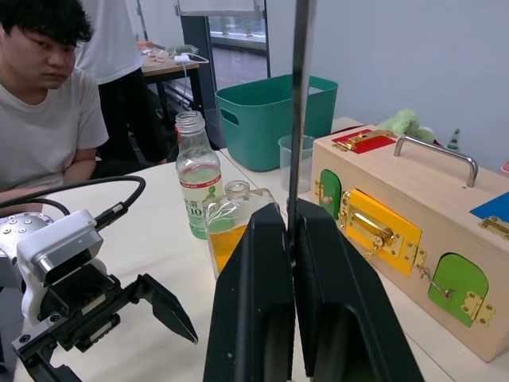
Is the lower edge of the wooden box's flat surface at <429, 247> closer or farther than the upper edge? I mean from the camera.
farther

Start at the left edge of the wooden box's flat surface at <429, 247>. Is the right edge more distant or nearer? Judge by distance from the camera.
nearer

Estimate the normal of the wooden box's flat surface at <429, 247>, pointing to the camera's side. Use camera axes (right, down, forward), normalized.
[-0.91, 0.22, -0.34]

